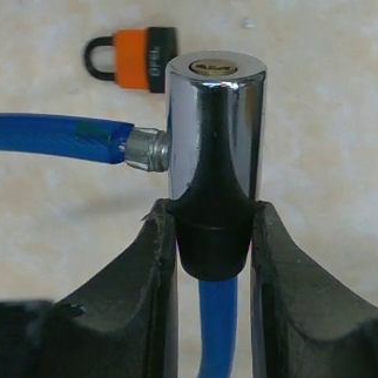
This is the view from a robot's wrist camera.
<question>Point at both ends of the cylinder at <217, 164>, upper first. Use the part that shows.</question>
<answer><220, 51> and <213, 280></answer>
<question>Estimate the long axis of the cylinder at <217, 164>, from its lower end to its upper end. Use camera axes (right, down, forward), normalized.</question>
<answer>[0.01, -0.88, -0.47]</answer>
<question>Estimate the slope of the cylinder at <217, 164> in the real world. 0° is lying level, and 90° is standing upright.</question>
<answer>8°</answer>
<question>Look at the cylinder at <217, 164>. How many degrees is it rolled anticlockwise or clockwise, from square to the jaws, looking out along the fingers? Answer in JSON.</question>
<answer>{"direction": "clockwise", "degrees": 2}</answer>
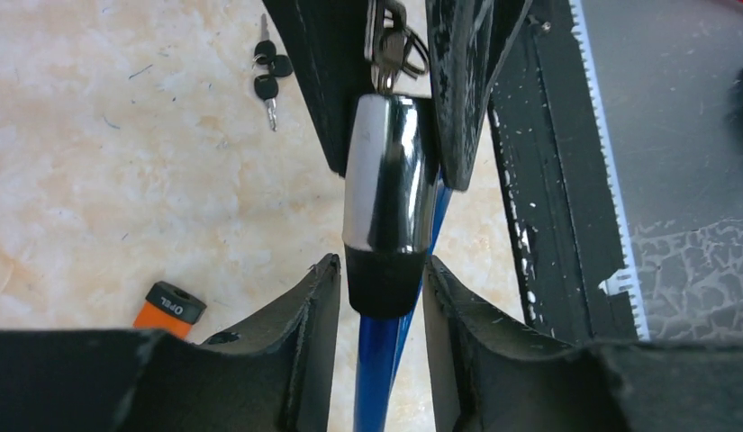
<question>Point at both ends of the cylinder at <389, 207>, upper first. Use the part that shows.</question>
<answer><398, 95> and <380, 318></answer>
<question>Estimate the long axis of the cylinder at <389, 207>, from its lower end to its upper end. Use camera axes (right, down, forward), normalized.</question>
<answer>[0.06, -0.97, -0.24]</answer>
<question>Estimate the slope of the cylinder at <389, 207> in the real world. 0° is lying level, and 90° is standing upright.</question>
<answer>19°</answer>
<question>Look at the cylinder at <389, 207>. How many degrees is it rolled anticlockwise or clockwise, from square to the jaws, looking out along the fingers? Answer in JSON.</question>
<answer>{"direction": "clockwise", "degrees": 5}</answer>
